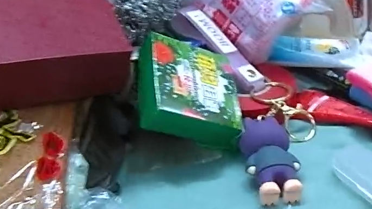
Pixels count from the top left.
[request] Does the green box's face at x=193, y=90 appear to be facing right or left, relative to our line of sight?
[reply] Right
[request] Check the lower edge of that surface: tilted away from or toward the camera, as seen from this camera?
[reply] Toward
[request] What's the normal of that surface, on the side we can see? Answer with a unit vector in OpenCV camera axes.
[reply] (0.51, -0.54, -0.67)
